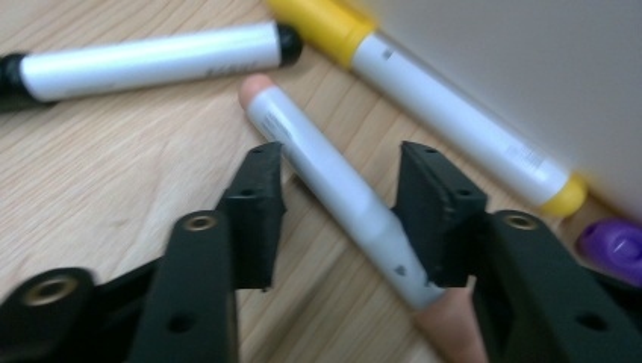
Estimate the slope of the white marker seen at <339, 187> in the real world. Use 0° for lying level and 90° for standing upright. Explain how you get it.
Ends: upper <247, 78>; lower <434, 299>
Axis, lower to upper (right, down, forward): [-0.62, -0.75, 0.22]
Up: [0.06, -0.31, -0.95]
Result: 1°
